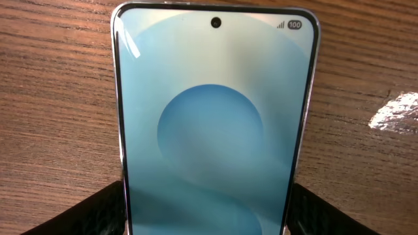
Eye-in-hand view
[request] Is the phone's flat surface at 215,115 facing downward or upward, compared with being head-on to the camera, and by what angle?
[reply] down by 15 degrees
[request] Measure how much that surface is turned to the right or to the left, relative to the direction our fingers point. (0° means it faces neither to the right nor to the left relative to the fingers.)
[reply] 0 degrees
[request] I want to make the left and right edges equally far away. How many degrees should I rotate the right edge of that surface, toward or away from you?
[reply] turn it toward me by 2 degrees
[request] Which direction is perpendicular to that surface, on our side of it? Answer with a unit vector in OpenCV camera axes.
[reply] [0.00, 0.26, -0.97]
